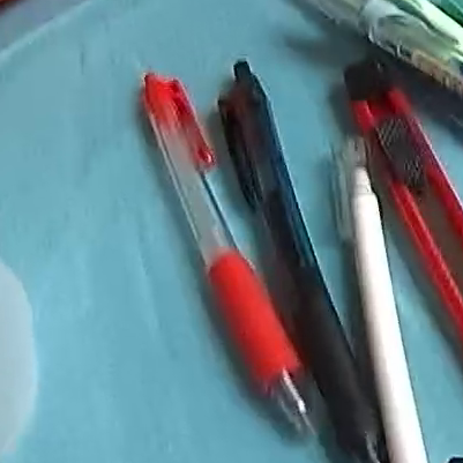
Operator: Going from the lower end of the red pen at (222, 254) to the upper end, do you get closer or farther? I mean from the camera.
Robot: farther
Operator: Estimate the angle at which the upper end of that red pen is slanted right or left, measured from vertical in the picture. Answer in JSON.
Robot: {"direction": "left", "degrees": 23}
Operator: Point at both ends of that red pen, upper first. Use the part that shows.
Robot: (155, 70) and (307, 432)
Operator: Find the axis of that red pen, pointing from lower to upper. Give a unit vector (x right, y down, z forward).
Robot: (-0.31, -0.65, 0.70)
